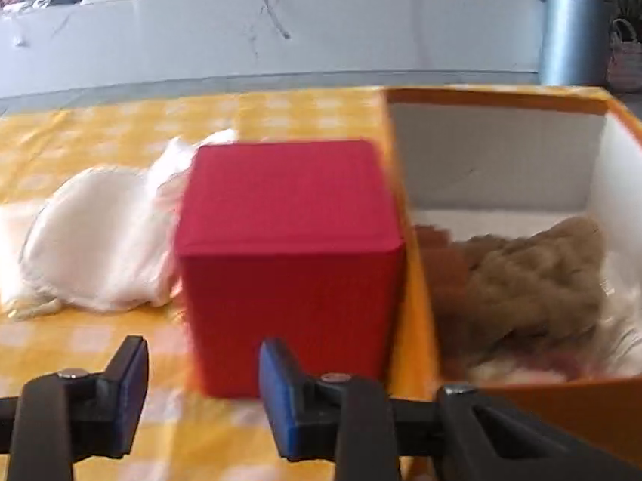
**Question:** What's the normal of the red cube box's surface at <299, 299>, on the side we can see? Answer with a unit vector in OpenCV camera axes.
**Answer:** [0.04, 0.59, -0.81]

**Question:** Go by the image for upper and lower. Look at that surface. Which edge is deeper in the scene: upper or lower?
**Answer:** Lower

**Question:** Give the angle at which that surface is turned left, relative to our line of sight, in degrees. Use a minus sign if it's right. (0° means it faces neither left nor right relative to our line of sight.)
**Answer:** 0

